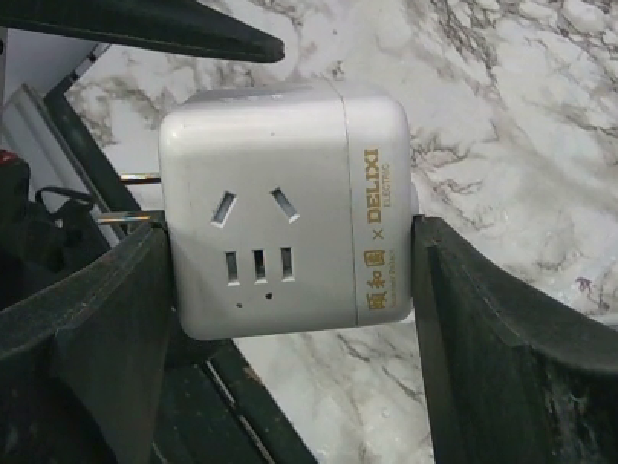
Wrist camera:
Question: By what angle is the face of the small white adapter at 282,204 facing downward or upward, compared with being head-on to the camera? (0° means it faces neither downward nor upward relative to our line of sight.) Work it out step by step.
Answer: Normal (right, down, forward): x=0.02, y=0.32, z=-0.95
Result: Down by 16 degrees

